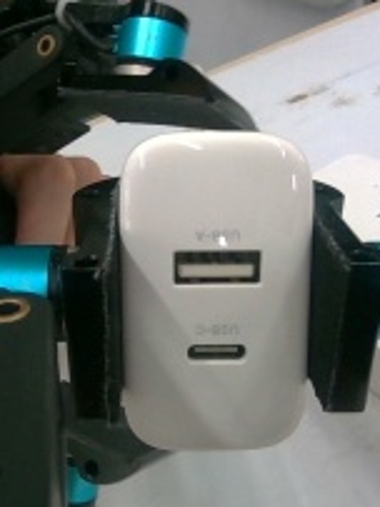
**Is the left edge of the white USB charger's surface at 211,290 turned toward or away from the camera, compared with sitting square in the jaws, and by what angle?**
2° away

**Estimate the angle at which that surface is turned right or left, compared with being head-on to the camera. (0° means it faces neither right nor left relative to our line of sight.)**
4° right

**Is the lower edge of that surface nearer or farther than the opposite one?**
farther

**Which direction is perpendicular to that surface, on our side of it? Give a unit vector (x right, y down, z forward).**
[0.02, 0.14, -0.99]

